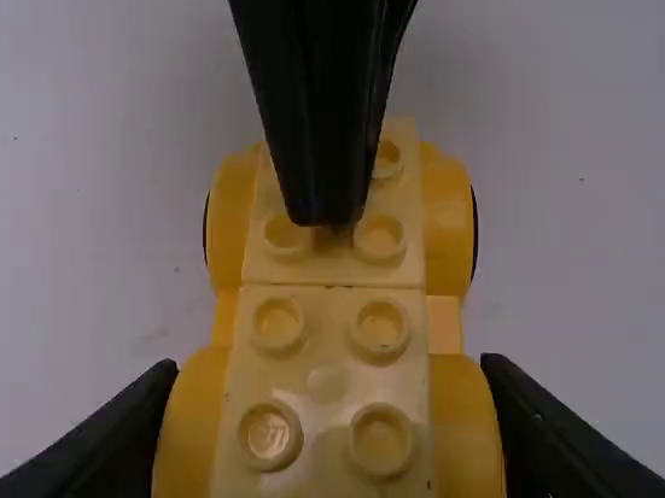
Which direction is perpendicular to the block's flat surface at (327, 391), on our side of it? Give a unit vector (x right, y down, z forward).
x=-0.03, y=-0.43, z=-0.90
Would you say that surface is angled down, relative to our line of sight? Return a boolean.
false
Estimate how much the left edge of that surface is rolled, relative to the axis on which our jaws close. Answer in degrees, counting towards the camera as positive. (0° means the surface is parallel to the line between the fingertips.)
-2
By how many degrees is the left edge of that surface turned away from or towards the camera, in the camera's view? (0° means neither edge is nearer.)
2° away
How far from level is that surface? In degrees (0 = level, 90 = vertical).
1°
